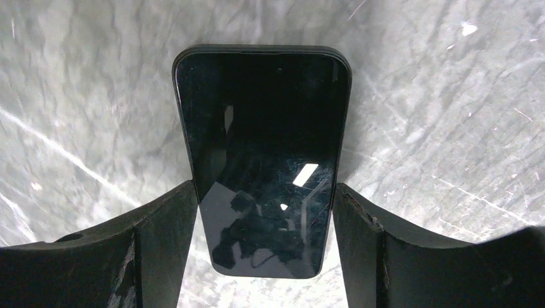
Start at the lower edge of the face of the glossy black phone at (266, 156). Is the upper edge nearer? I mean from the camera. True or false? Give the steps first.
Normal (right, down, forward): (-0.04, 0.53, -0.84)
Result: True.

